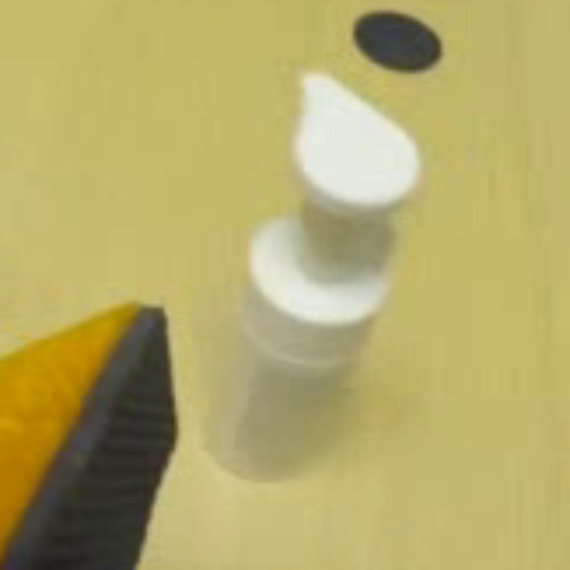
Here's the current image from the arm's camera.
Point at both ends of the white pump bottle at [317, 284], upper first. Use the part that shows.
[371, 85] and [263, 481]

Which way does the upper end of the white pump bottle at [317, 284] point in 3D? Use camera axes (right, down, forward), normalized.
x=0.15, y=-0.68, z=-0.72

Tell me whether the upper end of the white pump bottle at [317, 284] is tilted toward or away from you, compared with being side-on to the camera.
toward me

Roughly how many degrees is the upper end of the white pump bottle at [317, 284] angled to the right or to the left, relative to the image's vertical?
15° to the right

